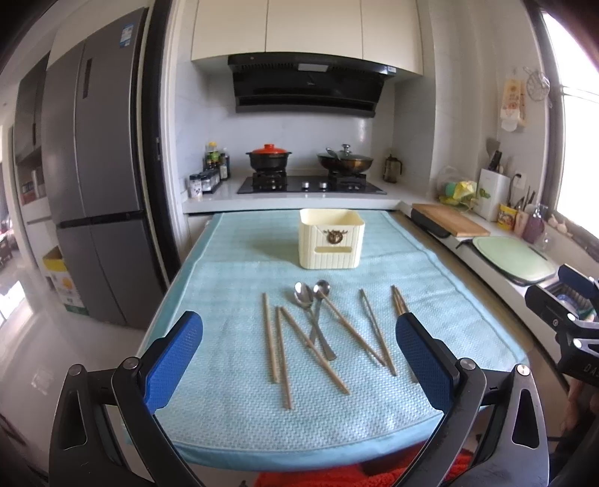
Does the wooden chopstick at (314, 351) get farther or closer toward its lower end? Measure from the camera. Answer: Closer.
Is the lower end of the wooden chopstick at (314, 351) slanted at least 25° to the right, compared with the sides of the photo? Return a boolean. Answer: True
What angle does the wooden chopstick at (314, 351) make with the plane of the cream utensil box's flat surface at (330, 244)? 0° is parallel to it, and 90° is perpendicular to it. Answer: 64°.
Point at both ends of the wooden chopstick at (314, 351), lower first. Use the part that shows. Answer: (349, 394) and (281, 306)
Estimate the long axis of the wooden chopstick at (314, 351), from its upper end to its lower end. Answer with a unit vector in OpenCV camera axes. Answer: x=0.47, y=0.37, z=-0.80
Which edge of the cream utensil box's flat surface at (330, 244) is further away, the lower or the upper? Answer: Lower.
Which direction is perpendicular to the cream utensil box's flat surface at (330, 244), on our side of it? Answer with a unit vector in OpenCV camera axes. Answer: x=0.04, y=0.46, z=-0.89
